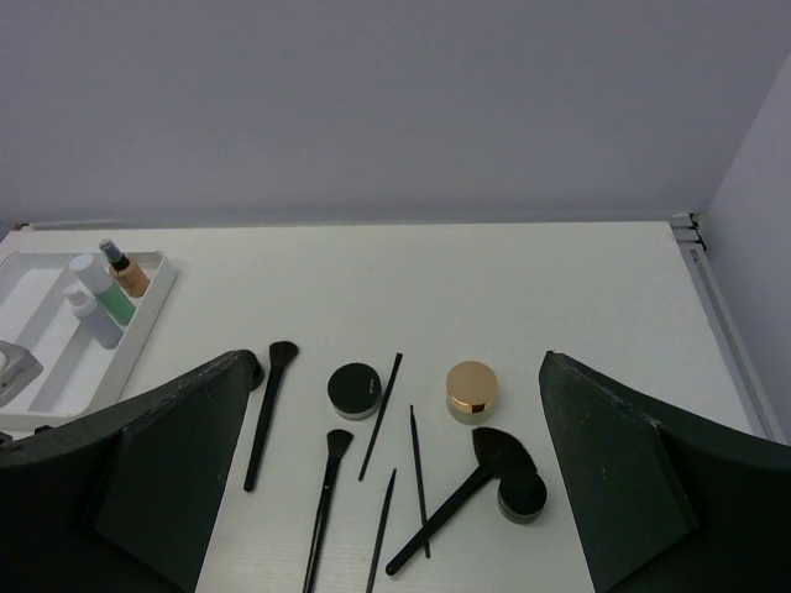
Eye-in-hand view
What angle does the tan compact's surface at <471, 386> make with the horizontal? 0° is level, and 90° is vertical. 4°.
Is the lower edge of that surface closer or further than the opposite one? Closer.
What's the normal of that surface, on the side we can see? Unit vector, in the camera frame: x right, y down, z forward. (-0.10, -0.57, -0.82)
